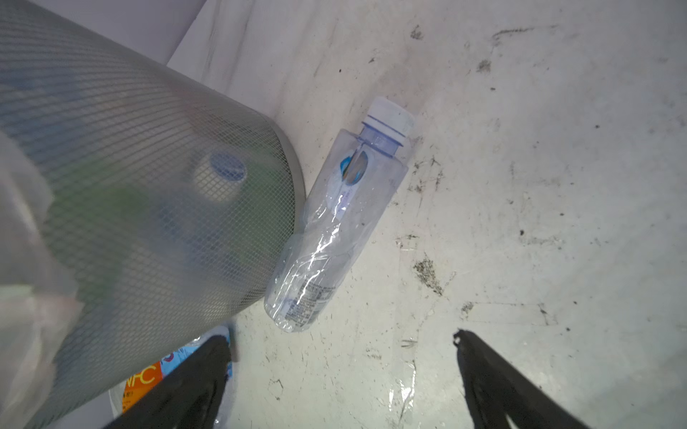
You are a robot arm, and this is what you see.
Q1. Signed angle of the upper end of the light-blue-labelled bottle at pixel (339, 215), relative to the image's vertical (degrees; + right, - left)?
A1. 28

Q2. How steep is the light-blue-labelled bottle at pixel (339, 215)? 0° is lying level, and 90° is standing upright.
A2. 3 degrees

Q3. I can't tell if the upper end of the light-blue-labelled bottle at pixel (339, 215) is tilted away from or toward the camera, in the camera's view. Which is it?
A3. toward

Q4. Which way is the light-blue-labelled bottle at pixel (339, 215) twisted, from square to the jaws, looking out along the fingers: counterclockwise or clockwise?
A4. clockwise

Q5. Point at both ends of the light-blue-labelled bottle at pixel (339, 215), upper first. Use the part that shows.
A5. (397, 105) and (280, 328)

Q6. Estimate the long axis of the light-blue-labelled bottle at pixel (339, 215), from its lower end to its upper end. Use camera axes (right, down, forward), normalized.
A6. x=0.48, y=-0.84, z=-0.26

